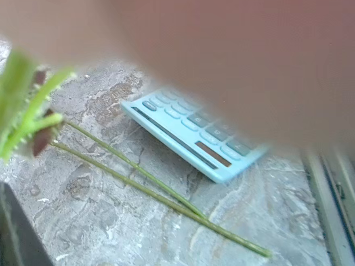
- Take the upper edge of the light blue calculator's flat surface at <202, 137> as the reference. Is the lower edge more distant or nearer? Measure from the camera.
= Nearer
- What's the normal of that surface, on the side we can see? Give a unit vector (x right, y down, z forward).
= (0.39, -0.68, -0.63)
